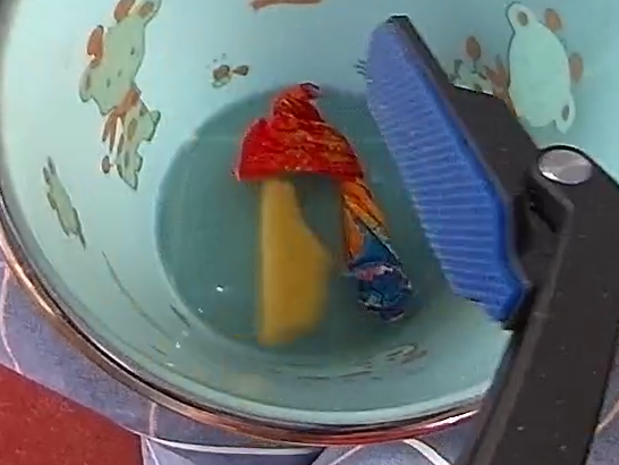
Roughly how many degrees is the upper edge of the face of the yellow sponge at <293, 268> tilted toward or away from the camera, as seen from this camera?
13 degrees away.
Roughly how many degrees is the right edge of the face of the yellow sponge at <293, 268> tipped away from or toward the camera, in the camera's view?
7 degrees away.
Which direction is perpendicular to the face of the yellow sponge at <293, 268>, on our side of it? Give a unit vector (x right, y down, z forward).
(0.13, -0.28, -0.95)
